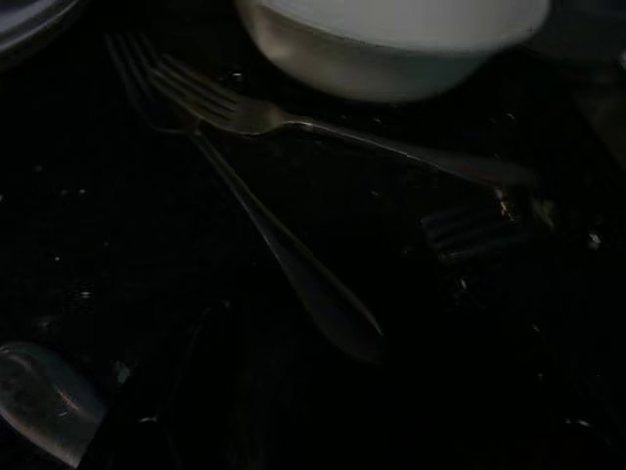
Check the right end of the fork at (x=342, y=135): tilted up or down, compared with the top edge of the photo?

down

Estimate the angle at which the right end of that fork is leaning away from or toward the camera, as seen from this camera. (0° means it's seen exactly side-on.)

away from the camera by 3 degrees

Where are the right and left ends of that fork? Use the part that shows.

(x=536, y=182) and (x=149, y=89)

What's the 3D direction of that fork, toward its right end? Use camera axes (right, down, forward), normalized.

x=0.97, y=0.23, z=0.02

